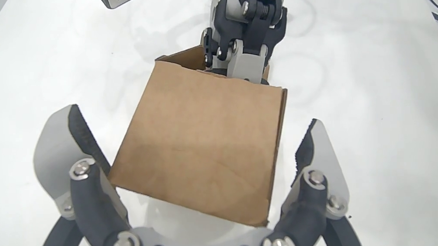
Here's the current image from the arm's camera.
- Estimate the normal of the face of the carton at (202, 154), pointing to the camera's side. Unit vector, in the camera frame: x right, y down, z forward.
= x=0.07, y=-0.34, z=-0.94
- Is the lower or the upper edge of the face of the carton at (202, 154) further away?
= upper
